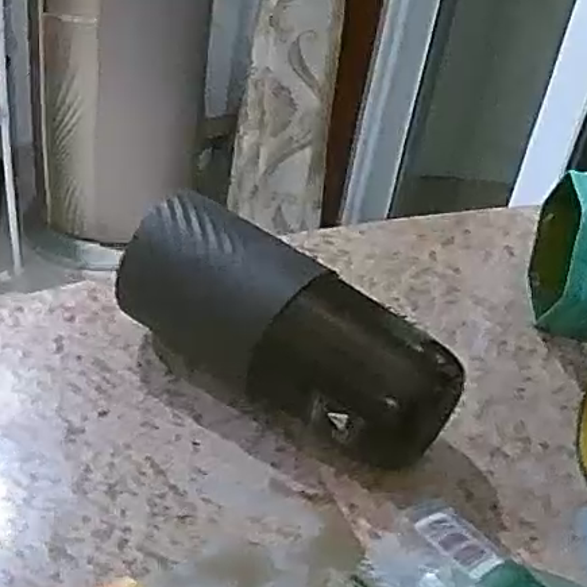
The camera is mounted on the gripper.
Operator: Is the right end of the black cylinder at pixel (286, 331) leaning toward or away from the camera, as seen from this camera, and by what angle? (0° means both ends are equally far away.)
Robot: 19° toward.
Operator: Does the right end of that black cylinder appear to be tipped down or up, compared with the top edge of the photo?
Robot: Down.
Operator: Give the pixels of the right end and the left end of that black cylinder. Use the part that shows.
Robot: (439, 432) and (131, 237)
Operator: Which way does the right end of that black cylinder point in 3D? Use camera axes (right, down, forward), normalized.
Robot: x=0.80, y=0.50, z=-0.33
